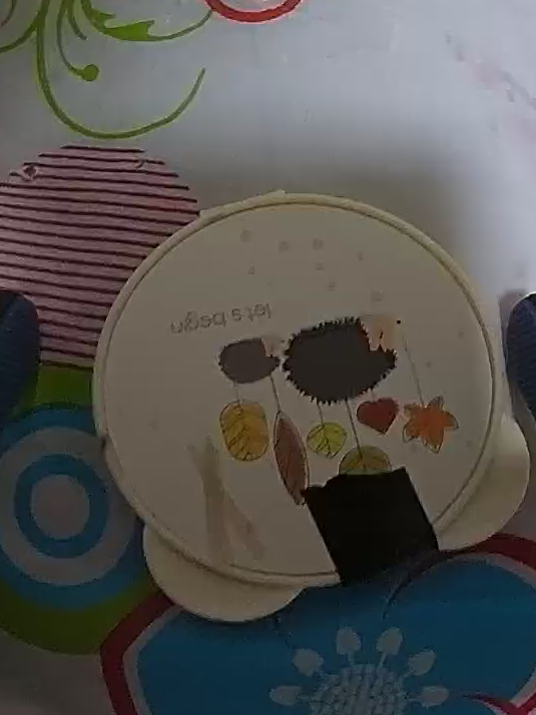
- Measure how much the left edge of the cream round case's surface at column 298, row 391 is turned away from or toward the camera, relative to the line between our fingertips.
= 1 degree away from the camera
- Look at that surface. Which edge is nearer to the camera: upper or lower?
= the lower edge
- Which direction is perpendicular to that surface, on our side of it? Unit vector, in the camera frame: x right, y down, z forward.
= [-0.01, -0.22, -0.97]
